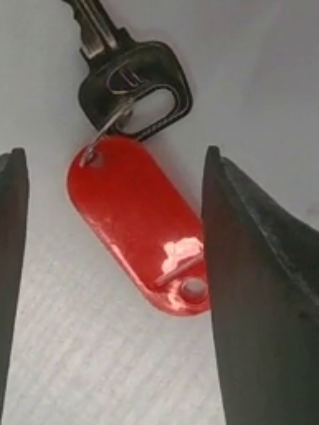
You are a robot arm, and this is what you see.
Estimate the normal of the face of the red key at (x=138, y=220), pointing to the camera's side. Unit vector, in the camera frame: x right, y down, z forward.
[-0.05, 0.30, -0.95]

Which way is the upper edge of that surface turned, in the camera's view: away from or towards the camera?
Towards

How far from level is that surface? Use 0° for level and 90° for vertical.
0°

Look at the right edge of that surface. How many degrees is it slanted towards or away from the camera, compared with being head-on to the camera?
Towards by 5°

